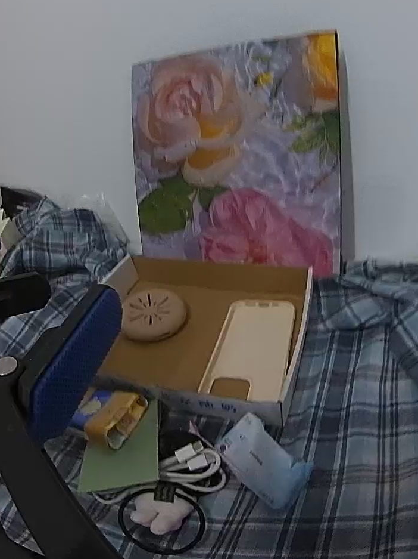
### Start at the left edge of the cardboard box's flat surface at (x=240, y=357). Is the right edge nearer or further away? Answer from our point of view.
nearer

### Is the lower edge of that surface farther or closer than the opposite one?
closer

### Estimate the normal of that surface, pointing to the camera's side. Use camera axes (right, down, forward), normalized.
x=-0.20, y=-0.79, z=-0.57

